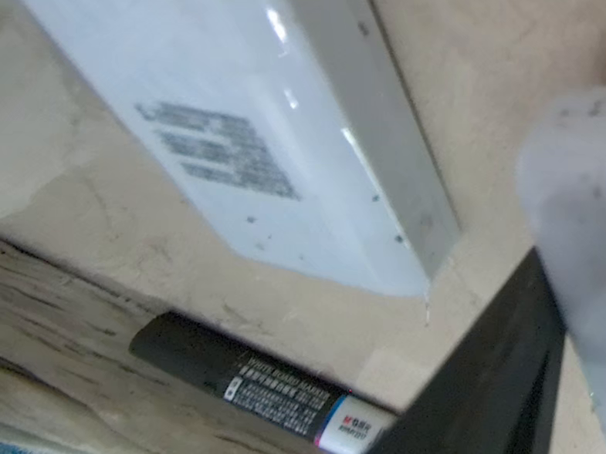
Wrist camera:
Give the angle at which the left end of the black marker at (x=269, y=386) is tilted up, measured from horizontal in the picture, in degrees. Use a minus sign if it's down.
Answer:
23
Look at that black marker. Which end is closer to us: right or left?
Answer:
the right end
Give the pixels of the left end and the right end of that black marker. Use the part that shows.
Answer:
(x=138, y=331) and (x=386, y=435)
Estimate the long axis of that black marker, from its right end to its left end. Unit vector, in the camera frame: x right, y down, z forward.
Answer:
[-0.80, -0.45, 0.39]
